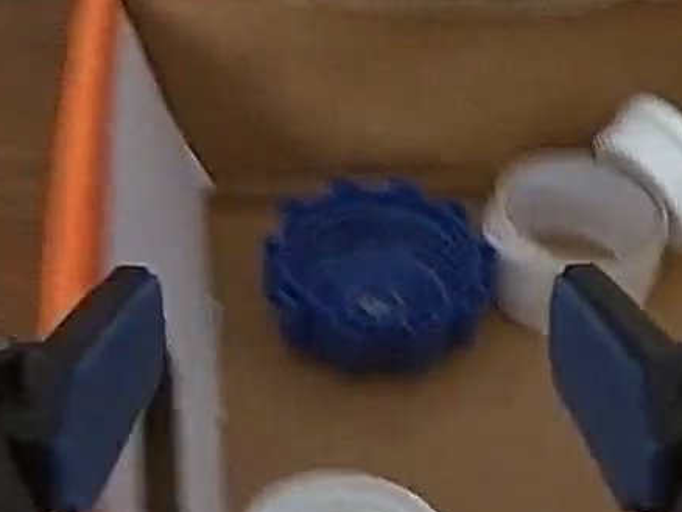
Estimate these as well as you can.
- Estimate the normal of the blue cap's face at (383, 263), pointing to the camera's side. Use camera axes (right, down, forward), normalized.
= (0.08, -0.66, -0.75)
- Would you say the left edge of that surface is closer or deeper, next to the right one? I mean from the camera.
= closer
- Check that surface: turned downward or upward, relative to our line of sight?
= upward
